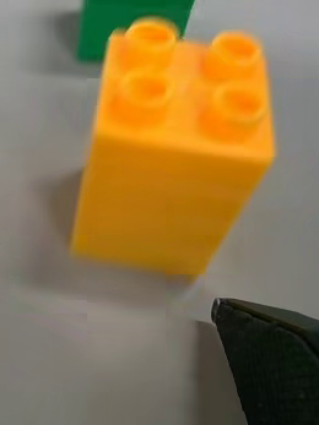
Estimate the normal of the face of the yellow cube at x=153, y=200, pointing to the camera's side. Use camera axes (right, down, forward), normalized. (-0.01, 0.72, -0.70)
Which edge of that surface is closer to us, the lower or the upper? Upper.
